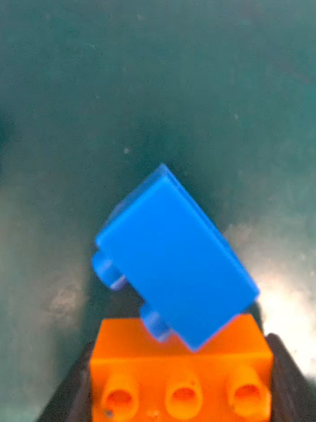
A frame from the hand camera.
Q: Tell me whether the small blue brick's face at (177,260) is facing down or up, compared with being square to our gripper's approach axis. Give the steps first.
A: Normal (right, down, forward): [0.00, 0.21, -0.98]
Fingers: [0.04, -0.55, 0.84]
Result: up
